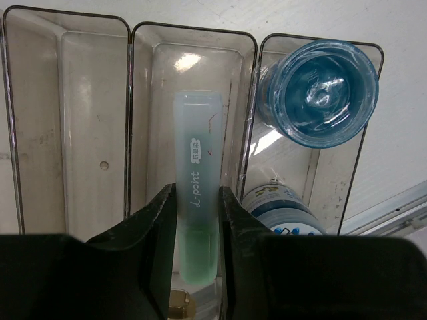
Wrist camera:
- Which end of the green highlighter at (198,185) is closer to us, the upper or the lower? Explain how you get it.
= Ends: lower (198,285); upper (197,90)
Axis, upper to lower (right, down, forward): (-0.02, 0.94, 0.35)
Result: Upper.
